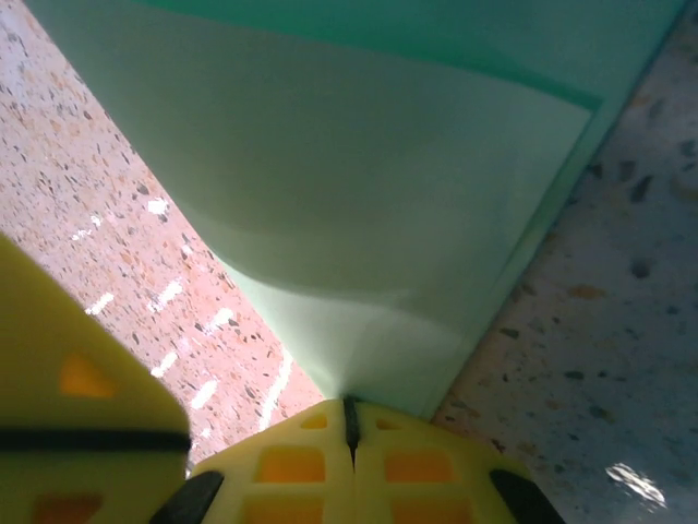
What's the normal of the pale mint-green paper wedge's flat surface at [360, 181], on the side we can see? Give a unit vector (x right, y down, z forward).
[-0.54, 0.48, -0.69]
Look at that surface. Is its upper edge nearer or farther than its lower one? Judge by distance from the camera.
nearer
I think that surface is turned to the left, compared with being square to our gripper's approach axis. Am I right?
yes
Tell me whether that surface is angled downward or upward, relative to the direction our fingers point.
downward
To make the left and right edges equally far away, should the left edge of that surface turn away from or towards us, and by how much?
turn it 34 deg towards us
